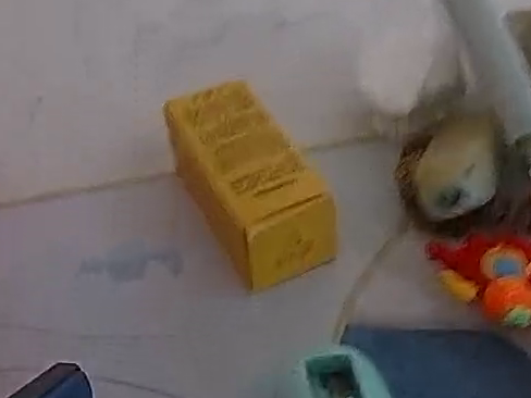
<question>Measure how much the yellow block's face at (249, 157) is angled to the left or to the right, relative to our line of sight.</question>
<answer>10 deg left</answer>
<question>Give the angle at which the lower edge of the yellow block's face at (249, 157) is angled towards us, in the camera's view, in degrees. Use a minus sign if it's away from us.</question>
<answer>48</answer>
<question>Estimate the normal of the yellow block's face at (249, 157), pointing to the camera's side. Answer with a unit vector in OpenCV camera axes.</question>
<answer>(-0.11, -0.70, -0.70)</answer>
